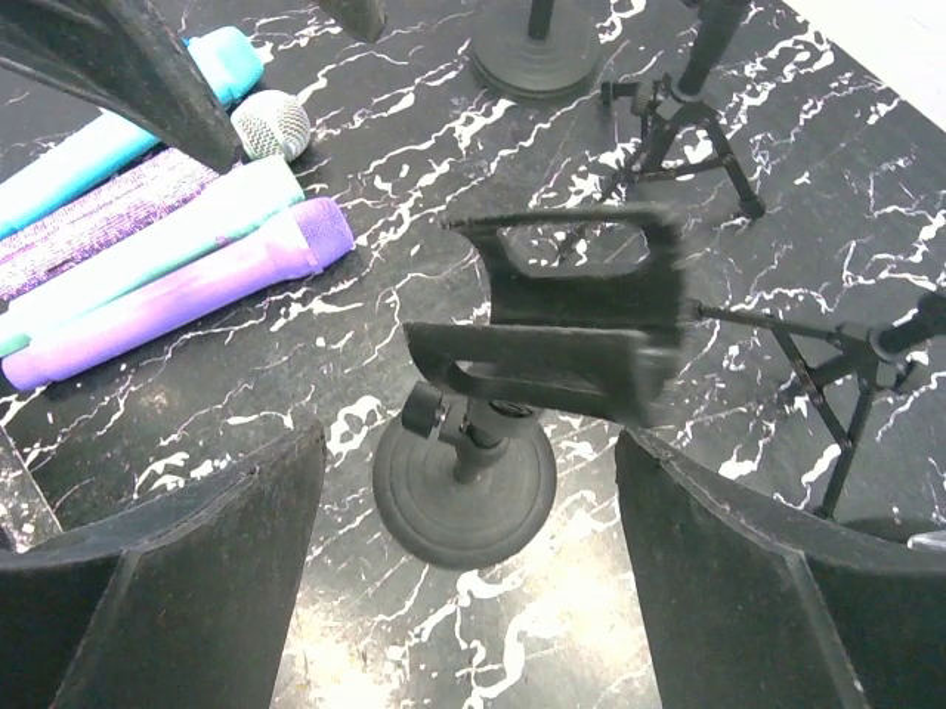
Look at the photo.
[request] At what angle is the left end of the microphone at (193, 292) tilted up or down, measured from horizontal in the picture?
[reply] Down by 26 degrees.
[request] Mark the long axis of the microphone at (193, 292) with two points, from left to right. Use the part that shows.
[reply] (10, 382) and (344, 218)
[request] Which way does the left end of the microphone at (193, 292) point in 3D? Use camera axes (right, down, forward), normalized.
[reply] [-0.89, 0.46, -0.09]
